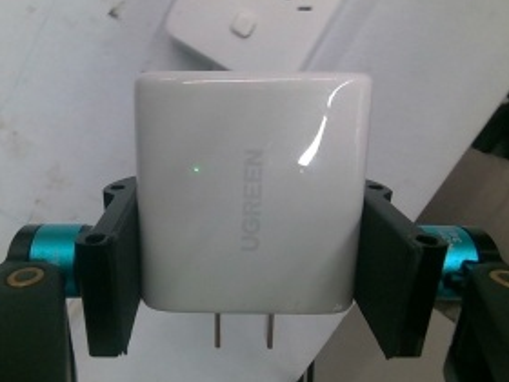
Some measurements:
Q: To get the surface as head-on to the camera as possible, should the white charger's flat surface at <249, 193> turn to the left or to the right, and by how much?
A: Turn it 3 deg left.
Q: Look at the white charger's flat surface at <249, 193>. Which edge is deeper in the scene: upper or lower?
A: Lower.
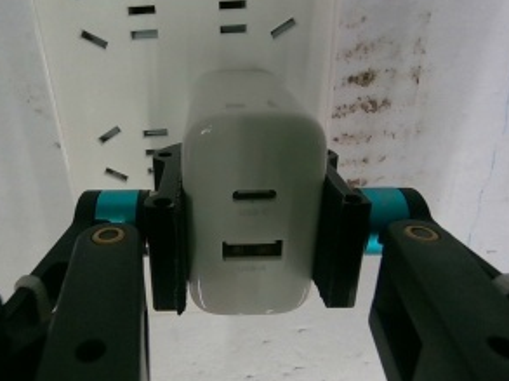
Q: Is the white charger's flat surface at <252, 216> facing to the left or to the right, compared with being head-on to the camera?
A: Right.
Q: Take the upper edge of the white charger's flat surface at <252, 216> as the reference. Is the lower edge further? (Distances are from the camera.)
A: Yes.
